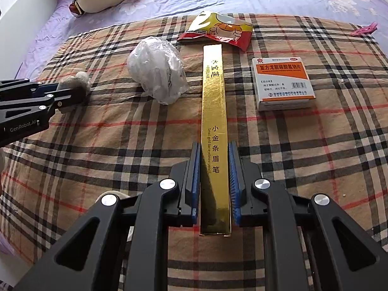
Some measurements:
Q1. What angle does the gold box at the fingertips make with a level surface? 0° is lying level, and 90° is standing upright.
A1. 3 degrees.

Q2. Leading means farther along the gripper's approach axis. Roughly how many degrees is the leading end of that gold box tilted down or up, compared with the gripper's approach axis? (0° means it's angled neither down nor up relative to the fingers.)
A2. Up by 34 degrees.

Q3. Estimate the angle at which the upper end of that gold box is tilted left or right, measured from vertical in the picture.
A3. Left by 2 degrees.

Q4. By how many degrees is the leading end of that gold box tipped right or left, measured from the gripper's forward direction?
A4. Left by 2 degrees.

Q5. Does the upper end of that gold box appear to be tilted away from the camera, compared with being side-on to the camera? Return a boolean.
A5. True

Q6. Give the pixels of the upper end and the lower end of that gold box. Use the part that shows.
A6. (212, 44) and (217, 236)

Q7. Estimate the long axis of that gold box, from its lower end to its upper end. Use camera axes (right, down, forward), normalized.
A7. [0.04, -0.89, 0.46]

